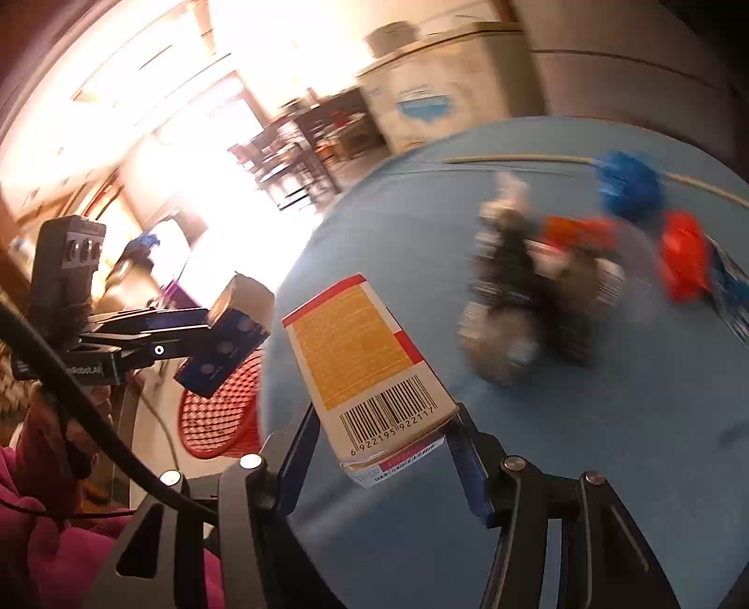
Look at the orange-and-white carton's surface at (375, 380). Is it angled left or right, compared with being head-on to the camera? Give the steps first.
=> Normal (right, down, forward): (-0.17, -0.65, -0.74)
Result: Left.
